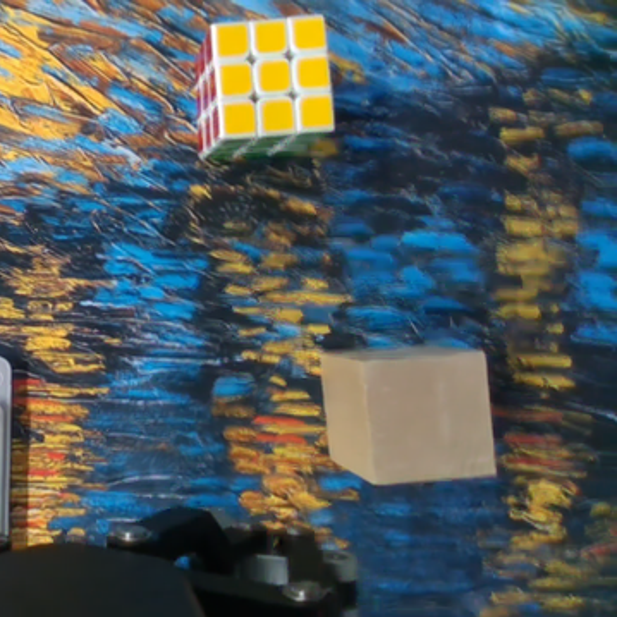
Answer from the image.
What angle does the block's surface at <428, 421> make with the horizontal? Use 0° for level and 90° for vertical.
1 deg
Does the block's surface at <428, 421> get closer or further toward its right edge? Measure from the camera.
further
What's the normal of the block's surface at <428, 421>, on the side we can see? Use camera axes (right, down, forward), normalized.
x=0.32, y=0.02, z=-0.95
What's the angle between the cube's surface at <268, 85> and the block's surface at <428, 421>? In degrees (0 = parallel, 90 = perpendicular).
2 deg
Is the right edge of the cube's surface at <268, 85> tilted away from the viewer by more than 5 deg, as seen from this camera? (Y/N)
Y
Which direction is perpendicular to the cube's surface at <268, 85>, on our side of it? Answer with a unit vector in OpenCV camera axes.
x=0.30, y=0.00, z=-0.95
